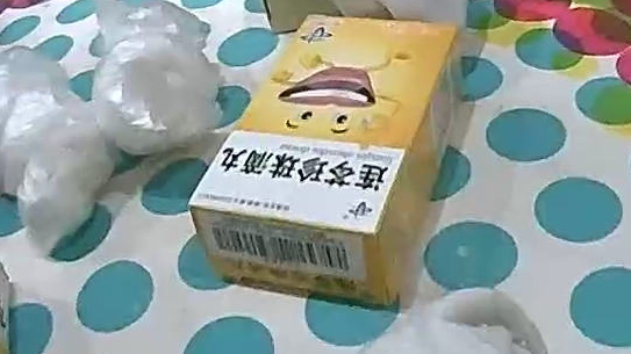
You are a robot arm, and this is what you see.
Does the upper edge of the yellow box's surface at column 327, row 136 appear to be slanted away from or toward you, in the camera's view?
Away.
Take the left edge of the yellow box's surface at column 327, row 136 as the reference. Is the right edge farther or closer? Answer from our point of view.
Closer.
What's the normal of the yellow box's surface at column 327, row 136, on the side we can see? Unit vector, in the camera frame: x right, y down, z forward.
[-0.19, -0.69, -0.70]
